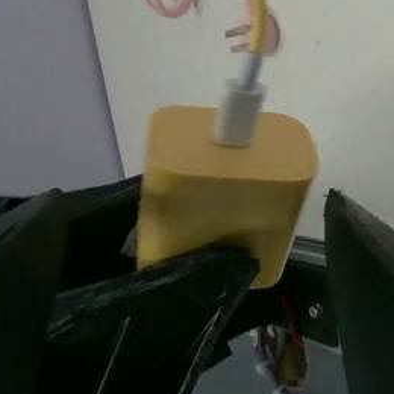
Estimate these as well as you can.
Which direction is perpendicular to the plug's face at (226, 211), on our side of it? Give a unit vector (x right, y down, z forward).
[0.02, 0.69, -0.72]
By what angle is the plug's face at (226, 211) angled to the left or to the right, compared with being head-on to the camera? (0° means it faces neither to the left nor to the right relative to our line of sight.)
to the right by 4°
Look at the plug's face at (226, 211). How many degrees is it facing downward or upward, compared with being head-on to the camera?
downward by 45°
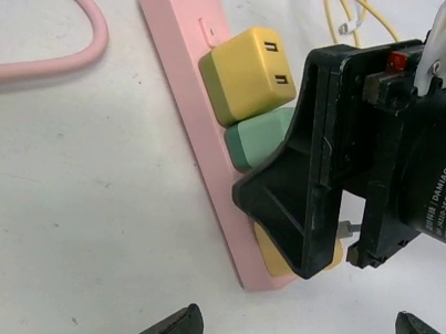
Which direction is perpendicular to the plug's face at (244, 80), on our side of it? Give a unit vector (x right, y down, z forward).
[-0.58, 0.08, -0.81]
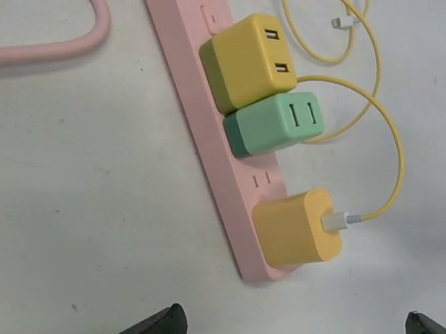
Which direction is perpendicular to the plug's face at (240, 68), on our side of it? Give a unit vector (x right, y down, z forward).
[-0.66, 0.07, -0.75]
